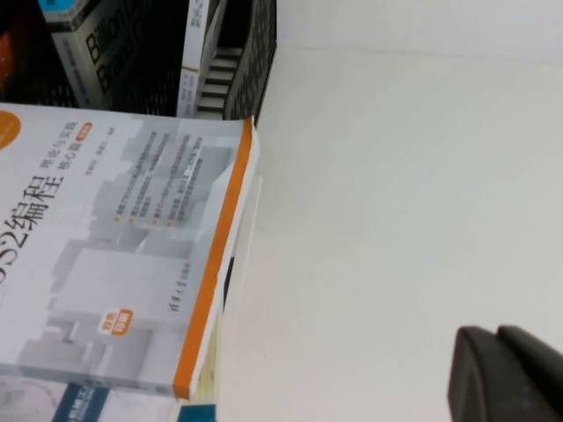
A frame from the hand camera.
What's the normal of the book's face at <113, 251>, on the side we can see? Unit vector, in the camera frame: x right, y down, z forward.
x=-0.08, y=-0.66, z=-0.75
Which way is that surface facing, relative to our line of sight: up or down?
Up
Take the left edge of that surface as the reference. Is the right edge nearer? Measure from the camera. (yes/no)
Yes
